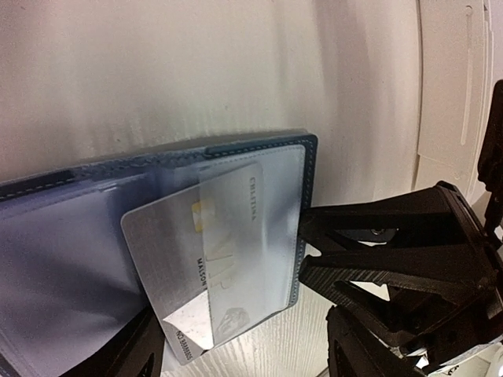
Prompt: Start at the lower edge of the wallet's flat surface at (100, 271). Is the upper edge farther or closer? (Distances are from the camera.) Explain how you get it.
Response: Normal (right, down, forward): (0.52, 0.31, -0.79)
Result: Closer

